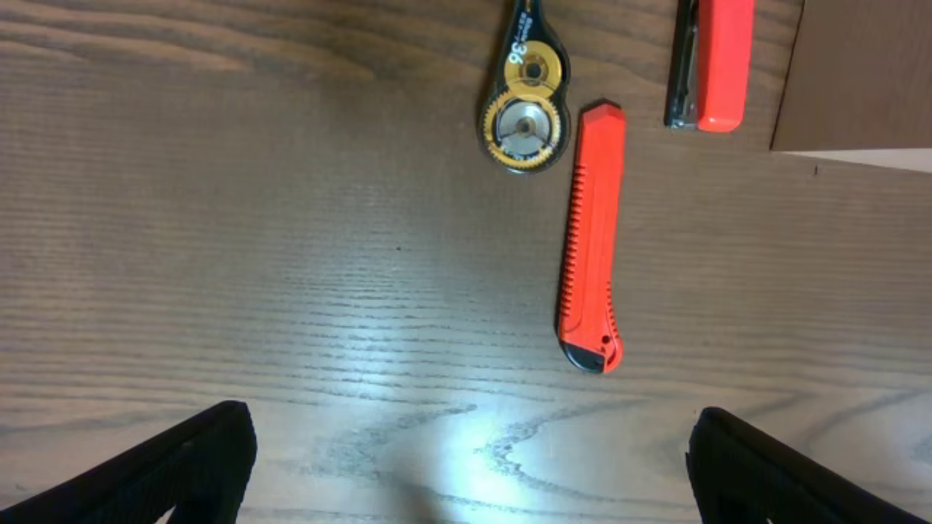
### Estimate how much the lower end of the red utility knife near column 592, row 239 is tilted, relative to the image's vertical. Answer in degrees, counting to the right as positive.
-3

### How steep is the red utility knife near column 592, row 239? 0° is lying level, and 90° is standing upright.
3°

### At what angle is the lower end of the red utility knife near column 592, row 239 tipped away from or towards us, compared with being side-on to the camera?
6° away

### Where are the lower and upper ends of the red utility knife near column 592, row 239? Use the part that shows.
column 585, row 371 and column 598, row 102

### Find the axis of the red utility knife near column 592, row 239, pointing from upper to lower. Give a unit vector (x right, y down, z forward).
(-0.01, 0.99, 0.16)

